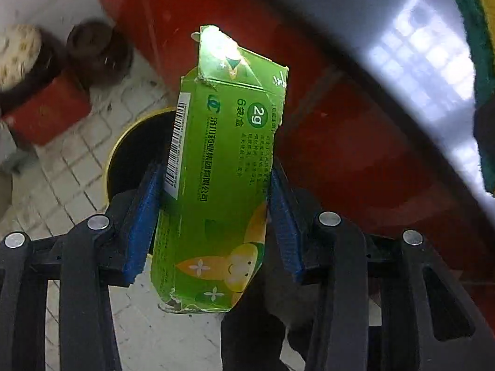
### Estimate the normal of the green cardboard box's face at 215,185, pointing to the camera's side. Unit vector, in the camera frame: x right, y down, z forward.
(0.41, 0.20, -0.89)

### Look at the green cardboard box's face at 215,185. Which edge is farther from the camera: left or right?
the right edge

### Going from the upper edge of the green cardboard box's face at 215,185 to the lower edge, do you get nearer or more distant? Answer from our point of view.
more distant

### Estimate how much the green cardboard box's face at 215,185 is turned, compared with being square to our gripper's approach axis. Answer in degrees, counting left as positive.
-17

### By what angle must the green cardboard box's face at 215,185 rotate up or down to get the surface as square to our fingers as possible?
turn it down by 21 deg

